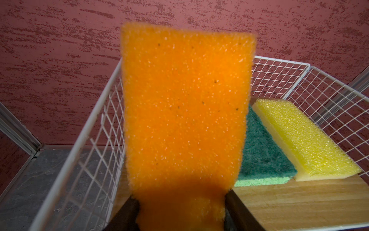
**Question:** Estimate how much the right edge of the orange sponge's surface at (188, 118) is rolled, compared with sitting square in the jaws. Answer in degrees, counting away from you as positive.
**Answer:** 4

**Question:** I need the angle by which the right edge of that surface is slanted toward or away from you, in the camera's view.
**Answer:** Away from me by 7°.

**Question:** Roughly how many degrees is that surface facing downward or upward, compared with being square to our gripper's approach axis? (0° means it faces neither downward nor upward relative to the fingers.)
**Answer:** Upward by 18°.

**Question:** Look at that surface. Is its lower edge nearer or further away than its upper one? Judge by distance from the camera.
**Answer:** Further away.

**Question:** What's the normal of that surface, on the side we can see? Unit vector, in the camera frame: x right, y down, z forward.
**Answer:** [0.08, 0.16, -0.98]

